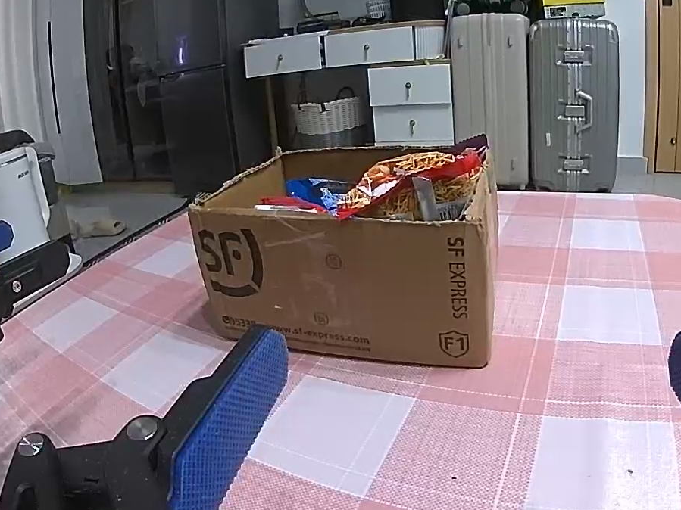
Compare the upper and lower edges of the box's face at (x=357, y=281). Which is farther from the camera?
The lower edge.
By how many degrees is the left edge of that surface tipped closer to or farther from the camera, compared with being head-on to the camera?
Farther from the camera by 23 deg.
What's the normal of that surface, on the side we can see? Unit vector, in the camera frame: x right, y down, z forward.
(-0.38, 0.42, -0.82)
